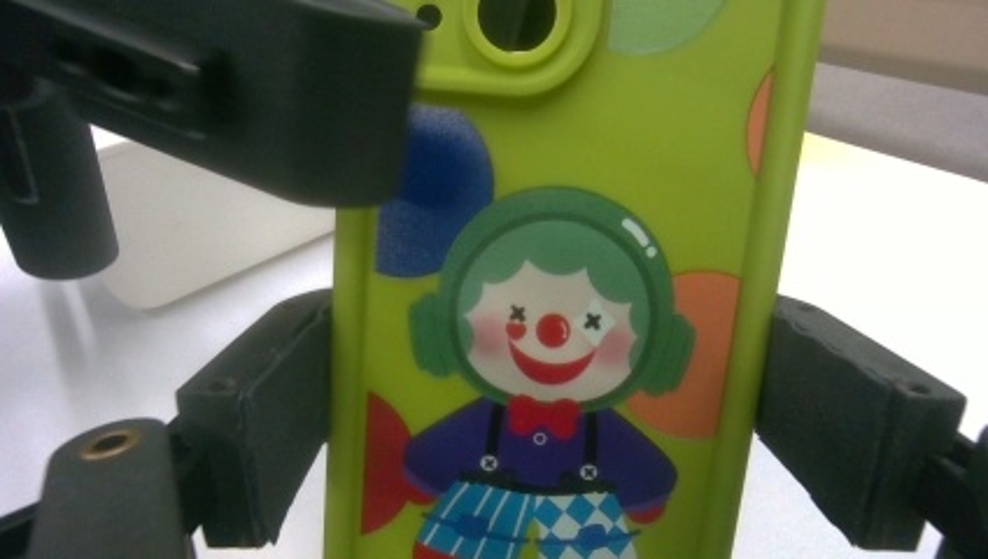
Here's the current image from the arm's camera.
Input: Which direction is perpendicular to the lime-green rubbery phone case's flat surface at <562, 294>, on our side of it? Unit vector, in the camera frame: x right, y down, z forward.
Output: (-0.02, 0.19, -0.98)
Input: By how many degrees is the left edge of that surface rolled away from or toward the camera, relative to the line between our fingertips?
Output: Away from the camera by 2°.
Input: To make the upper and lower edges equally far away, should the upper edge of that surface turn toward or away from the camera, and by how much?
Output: Turn it away from the camera by 13°.
